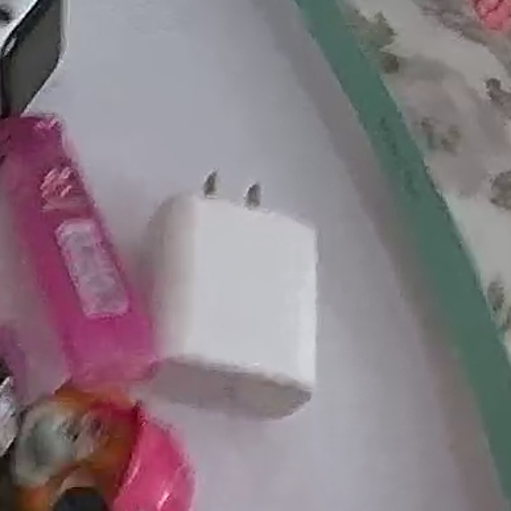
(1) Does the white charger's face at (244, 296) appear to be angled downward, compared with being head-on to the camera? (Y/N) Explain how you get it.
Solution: Normal (right, down, forward): (0.40, -0.45, -0.80)
Result: N
